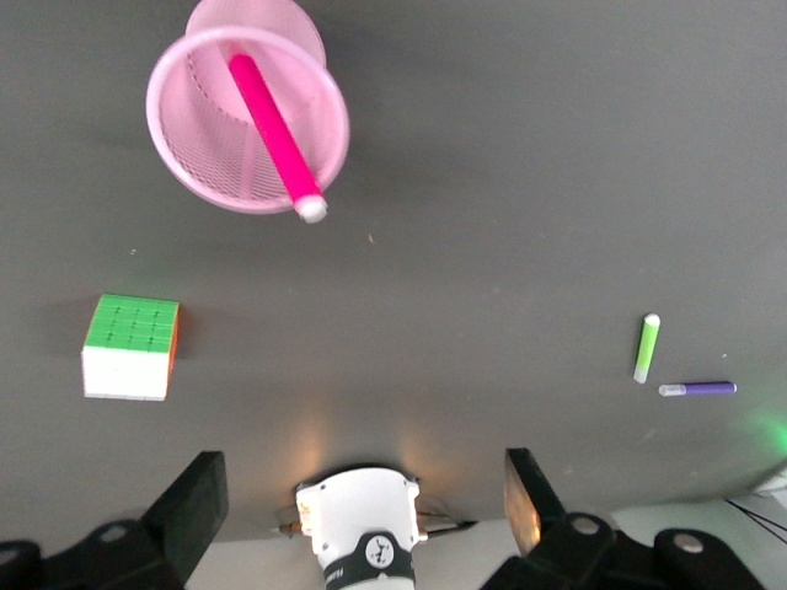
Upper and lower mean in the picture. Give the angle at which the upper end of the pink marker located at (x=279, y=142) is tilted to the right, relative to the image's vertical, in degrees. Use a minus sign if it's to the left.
-27

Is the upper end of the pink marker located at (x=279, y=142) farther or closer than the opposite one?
farther

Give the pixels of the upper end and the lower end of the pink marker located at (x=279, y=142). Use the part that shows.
(x=235, y=54) and (x=319, y=220)

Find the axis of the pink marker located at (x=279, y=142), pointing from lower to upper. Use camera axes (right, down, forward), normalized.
x=-0.46, y=-0.87, z=0.20

